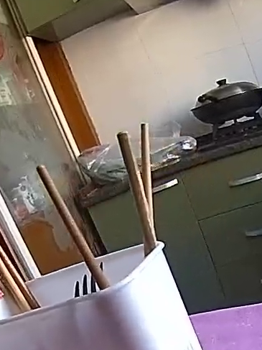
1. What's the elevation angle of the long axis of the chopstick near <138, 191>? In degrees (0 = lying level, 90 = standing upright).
80 degrees
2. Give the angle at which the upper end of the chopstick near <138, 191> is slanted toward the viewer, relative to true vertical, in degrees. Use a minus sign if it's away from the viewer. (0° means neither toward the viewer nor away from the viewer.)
-6
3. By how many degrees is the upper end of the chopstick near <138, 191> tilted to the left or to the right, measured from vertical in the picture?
to the left by 15 degrees
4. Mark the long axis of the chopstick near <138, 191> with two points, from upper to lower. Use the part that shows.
<122, 130> and <154, 252>
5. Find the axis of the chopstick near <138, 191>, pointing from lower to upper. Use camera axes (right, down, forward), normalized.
[-0.26, -0.96, 0.03]
